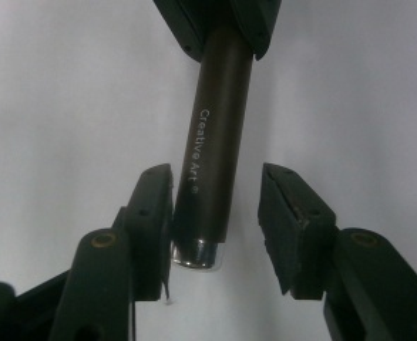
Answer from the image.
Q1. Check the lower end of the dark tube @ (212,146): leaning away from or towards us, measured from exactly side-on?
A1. towards us

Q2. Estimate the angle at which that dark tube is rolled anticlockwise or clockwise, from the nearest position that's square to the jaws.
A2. clockwise by 12°

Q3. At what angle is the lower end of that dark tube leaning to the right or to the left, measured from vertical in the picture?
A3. to the left by 10°

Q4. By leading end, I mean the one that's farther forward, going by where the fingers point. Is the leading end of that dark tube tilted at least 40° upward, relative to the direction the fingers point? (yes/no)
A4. yes

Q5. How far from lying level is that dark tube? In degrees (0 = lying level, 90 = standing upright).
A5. 1°

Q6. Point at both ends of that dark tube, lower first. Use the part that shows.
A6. (190,267) and (235,17)

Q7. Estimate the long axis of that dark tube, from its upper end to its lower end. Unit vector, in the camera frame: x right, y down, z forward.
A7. (-0.17, 0.97, -0.16)

